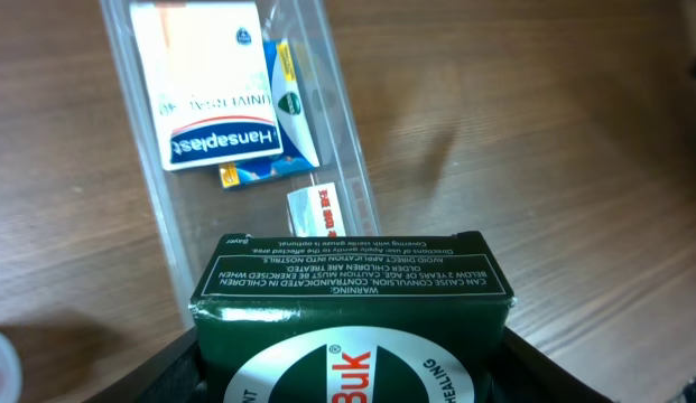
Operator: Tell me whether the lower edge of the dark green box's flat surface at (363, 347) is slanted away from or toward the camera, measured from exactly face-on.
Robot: away
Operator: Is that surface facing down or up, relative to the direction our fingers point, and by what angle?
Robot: 4 degrees up
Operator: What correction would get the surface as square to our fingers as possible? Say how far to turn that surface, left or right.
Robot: turn it 2 degrees left
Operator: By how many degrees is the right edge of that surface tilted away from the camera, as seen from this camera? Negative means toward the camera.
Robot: 4
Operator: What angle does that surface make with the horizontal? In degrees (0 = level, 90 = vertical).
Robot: 32 degrees
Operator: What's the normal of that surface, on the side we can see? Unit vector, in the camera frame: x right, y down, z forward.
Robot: x=0.02, y=0.38, z=-0.93
